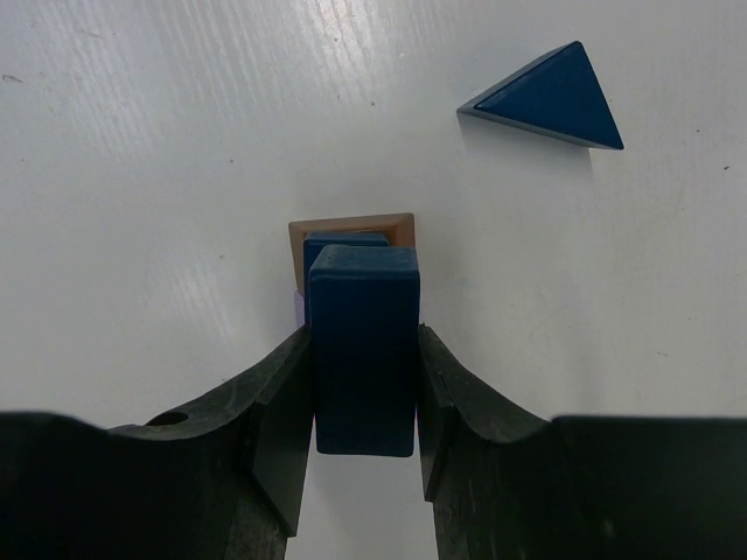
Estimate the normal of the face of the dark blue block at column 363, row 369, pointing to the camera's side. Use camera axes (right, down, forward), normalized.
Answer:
x=-0.04, y=0.34, z=-0.94
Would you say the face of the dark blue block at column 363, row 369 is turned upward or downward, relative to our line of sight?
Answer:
downward
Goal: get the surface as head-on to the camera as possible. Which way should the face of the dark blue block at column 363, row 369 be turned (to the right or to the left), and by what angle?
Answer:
turn it 4° to the right
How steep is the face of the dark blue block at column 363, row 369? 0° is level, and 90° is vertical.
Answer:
4°
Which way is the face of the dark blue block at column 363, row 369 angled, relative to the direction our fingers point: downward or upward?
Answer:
upward
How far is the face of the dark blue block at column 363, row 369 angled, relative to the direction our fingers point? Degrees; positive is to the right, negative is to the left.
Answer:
0
